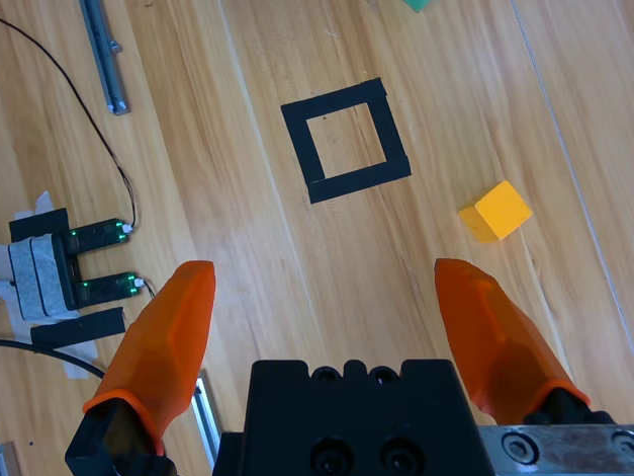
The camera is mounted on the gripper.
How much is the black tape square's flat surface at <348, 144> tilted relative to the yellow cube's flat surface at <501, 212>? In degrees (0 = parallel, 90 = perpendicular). 3°
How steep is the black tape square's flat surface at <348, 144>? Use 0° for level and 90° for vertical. 0°
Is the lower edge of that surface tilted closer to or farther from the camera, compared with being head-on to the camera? Closer
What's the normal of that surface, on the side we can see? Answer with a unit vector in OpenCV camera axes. [0.03, -0.09, -1.00]
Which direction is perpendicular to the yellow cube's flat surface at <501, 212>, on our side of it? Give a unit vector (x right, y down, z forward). [-0.01, -0.12, -0.99]
